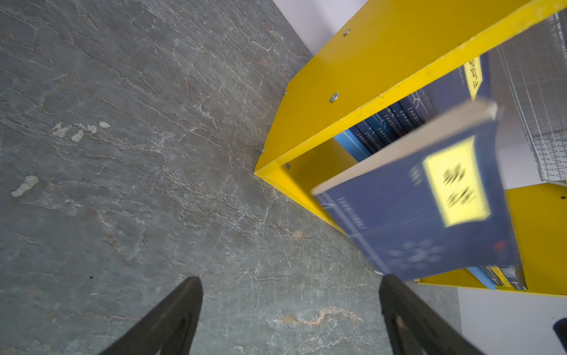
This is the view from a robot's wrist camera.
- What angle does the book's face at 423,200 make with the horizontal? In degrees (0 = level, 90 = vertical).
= 77°.
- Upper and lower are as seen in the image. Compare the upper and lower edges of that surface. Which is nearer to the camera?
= The upper edge.
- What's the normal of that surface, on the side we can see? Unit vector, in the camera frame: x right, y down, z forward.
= x=-0.22, y=0.66, z=-0.72
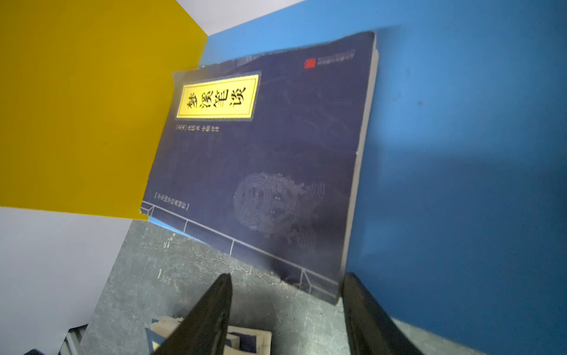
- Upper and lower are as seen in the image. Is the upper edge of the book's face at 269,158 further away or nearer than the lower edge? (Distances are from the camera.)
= Further away.
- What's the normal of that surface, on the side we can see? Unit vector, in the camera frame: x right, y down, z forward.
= x=-0.50, y=-0.20, z=-0.84
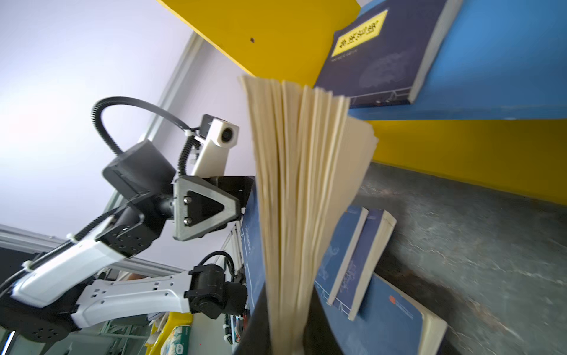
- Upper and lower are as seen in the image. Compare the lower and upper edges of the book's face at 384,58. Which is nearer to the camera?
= The lower edge.
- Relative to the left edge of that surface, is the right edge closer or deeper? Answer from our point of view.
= Closer.
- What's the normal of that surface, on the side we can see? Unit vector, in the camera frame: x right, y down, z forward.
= x=-0.82, y=-0.34, z=-0.46
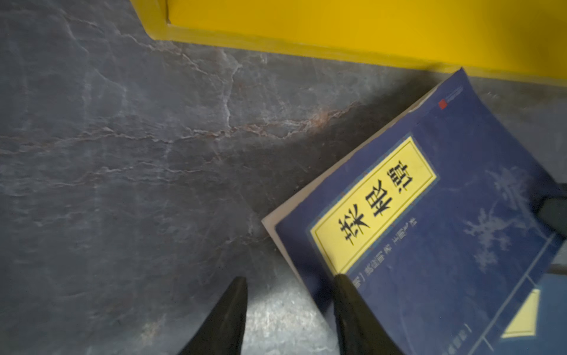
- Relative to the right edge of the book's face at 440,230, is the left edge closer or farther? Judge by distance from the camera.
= Closer.
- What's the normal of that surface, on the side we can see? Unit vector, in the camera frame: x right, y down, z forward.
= x=0.24, y=-0.15, z=-0.96
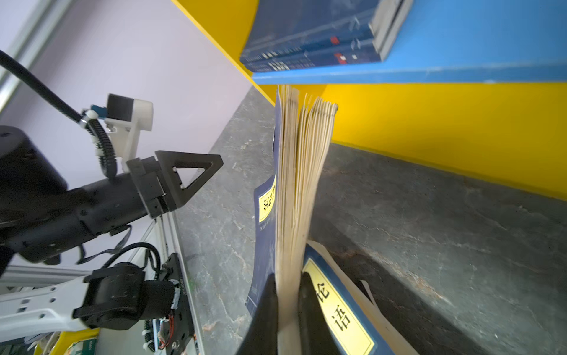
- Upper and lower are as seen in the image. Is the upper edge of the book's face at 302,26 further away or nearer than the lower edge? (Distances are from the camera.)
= Further away.
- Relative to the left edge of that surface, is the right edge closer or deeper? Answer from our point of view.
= Closer.
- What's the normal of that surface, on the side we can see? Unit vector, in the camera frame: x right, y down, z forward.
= x=-0.70, y=-0.22, z=-0.68
